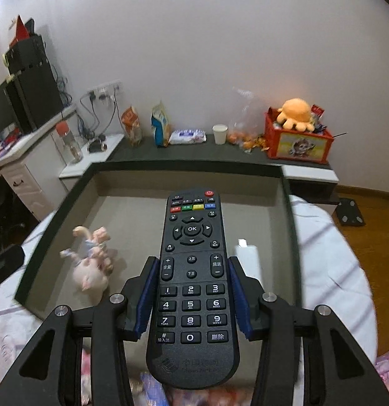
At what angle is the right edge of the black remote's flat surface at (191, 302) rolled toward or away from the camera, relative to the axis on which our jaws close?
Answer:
6° toward the camera.
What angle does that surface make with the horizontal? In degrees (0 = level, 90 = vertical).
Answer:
7°.
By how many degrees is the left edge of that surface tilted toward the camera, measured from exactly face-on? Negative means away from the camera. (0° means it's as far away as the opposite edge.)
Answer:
-6
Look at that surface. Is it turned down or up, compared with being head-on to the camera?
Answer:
Up.
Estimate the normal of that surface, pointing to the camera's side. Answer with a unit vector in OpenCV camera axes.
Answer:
(-0.09, -0.76, -0.64)
